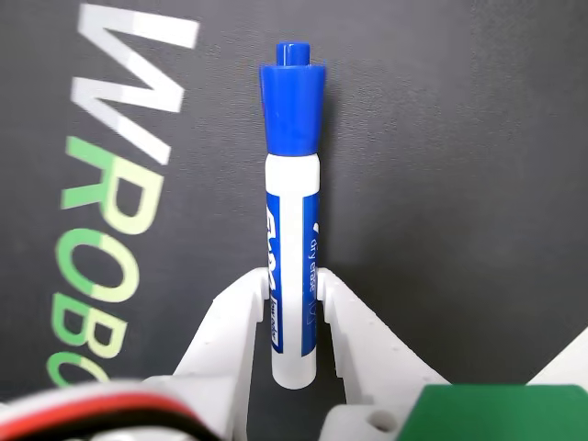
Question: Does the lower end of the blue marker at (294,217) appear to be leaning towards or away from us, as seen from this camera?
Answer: Away from us.

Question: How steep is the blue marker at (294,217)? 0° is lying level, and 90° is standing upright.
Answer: 2°.

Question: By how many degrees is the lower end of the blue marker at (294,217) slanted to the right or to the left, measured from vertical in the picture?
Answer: 0°.

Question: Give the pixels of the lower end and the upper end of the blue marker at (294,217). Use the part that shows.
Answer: (294,388) and (293,42)

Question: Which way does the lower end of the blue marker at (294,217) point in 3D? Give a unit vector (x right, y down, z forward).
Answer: [0.00, 0.93, 0.37]

